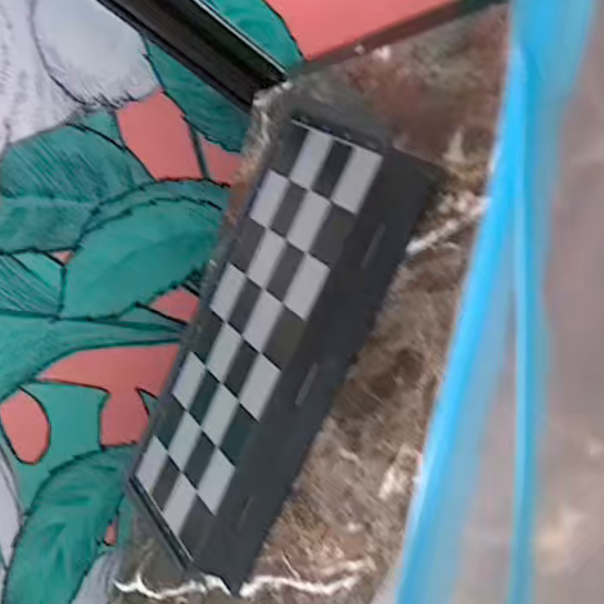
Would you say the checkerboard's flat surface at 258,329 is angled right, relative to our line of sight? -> No
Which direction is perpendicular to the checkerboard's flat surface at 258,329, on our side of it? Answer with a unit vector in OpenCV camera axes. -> (-0.77, -0.40, -0.49)
